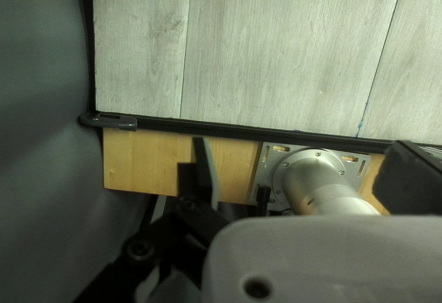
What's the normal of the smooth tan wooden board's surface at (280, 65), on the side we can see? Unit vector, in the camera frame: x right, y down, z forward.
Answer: x=0.04, y=0.34, z=-0.94
